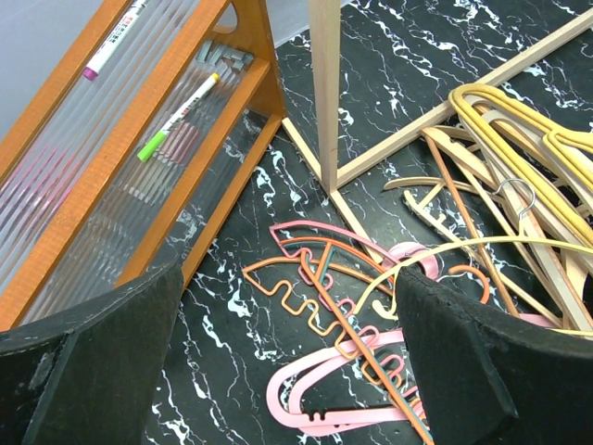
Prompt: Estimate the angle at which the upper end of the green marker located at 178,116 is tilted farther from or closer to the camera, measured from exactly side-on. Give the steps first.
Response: Ends: upper 217,74; lower 139,159
Axis, lower to upper (right, down, forward): x=0.63, y=-0.76, z=0.13
Result: 8 degrees farther from the camera

